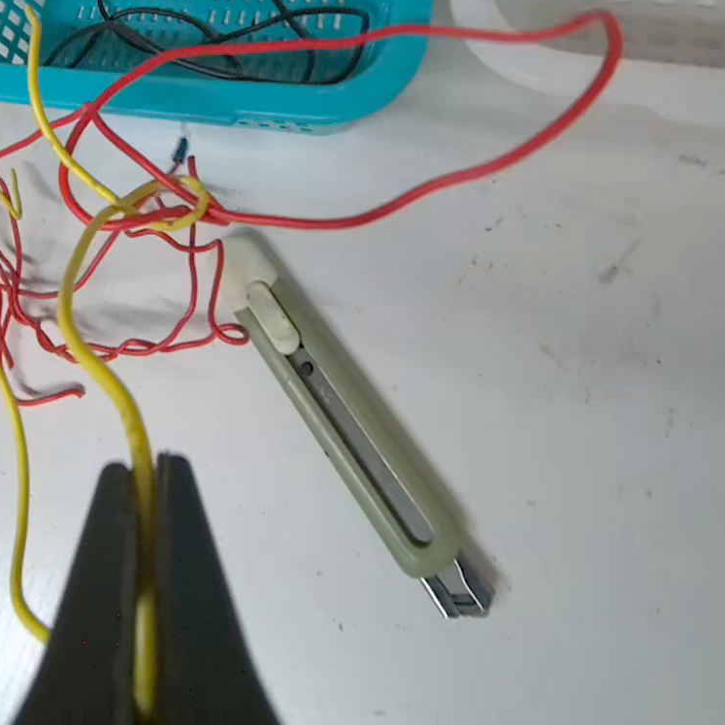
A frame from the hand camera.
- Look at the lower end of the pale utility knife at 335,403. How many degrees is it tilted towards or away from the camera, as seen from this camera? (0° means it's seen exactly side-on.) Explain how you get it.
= Ends: lower 479,619; upper 224,237
Axis, upper to lower (right, down, forward): [0.59, 0.80, -0.10]
Result: 5° towards
